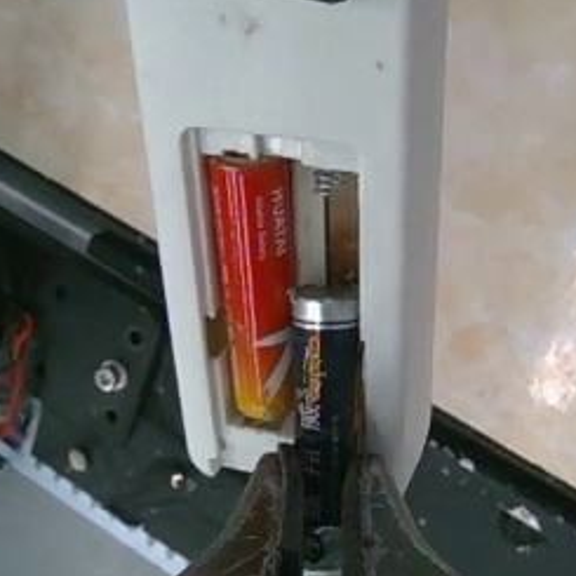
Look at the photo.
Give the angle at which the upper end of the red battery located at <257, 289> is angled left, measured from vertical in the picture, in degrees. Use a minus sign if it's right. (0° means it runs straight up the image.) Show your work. Ends: upper <250, 152>; lower <265, 425>
Result: 3
